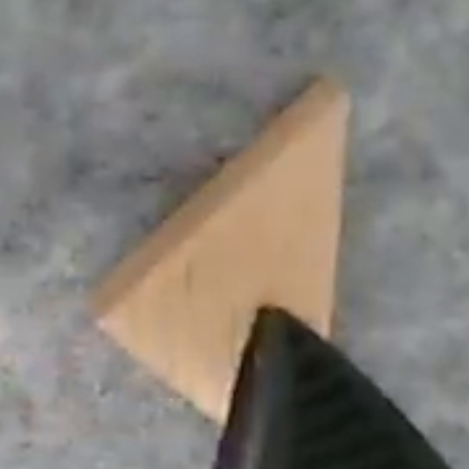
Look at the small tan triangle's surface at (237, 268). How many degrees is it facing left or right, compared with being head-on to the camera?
right by 16°
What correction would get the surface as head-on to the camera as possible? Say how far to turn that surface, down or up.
turn it up by 30°
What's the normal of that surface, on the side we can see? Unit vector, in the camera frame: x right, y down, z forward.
x=0.24, y=0.46, z=-0.85
